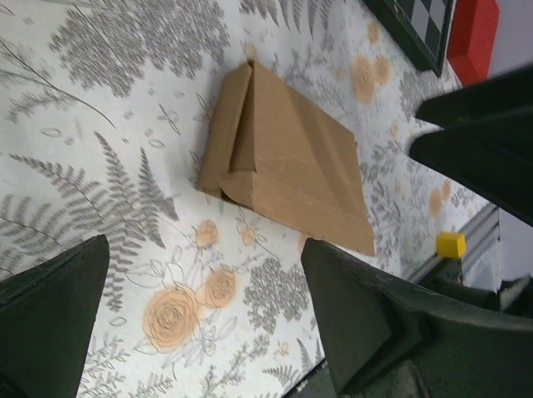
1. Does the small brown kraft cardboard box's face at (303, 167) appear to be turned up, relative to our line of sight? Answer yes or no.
Yes.
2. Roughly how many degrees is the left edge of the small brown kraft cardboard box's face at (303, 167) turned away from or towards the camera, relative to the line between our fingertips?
Towards by 40 deg.
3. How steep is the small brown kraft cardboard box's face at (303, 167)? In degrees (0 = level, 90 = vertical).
18 deg.
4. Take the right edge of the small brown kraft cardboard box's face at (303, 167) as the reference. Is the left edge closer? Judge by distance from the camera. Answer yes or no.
Yes.
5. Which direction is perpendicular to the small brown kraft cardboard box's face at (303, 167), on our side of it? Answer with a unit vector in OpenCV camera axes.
[0.74, -0.28, -0.61]
